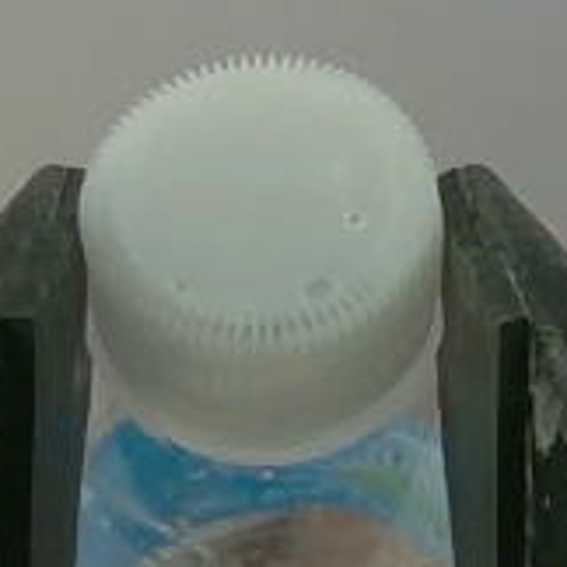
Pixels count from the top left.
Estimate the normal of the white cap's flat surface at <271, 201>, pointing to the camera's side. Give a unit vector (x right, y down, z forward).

x=0.04, y=-0.38, z=-0.92

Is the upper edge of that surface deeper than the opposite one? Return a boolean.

true

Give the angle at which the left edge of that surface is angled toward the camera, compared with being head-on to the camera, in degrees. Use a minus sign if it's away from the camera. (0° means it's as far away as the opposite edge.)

2

